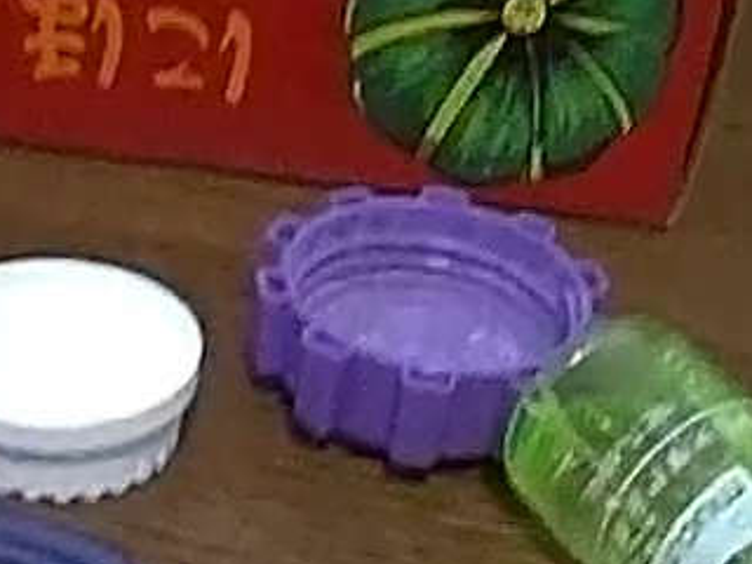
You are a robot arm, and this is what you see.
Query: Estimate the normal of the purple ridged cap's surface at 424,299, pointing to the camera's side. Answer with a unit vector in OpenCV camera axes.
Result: (0.13, -0.82, -0.56)
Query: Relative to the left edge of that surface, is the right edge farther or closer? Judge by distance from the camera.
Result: farther
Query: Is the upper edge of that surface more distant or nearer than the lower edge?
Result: more distant
